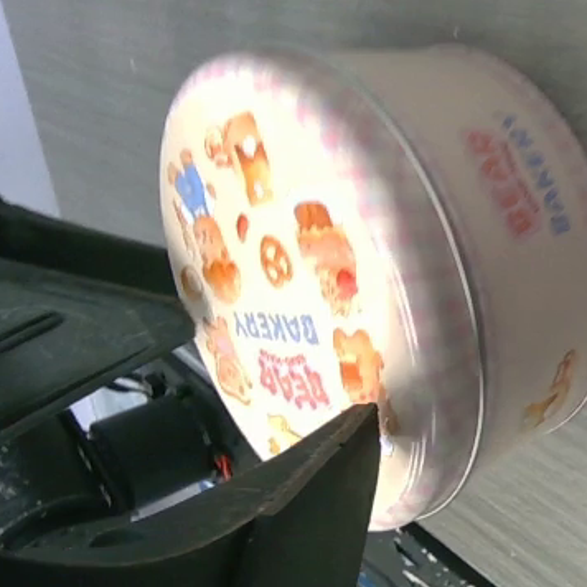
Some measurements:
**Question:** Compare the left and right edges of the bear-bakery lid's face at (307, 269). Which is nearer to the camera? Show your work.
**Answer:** Normal (right, down, forward): [-0.83, 0.27, -0.49]
Result: the right edge

